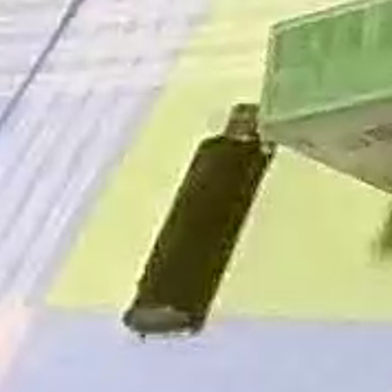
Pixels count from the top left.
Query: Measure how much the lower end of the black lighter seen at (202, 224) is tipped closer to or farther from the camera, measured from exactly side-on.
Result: closer to the camera by 36°
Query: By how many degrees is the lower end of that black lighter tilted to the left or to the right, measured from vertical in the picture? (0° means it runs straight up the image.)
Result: to the left by 25°
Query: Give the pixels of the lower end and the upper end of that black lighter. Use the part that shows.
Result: (150, 341) and (258, 107)
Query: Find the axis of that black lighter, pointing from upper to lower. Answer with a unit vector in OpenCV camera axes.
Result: x=-0.36, y=0.72, z=-0.60
